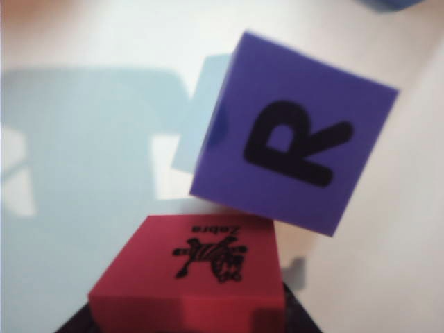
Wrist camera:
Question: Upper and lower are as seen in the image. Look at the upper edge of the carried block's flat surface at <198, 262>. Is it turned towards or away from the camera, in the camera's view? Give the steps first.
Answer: Normal (right, down, forward): (-0.02, -0.97, -0.25)
Result: away

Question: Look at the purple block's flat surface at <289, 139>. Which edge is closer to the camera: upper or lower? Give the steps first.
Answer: Normal (right, down, forward): (0.03, 0.24, -0.97)
Result: upper

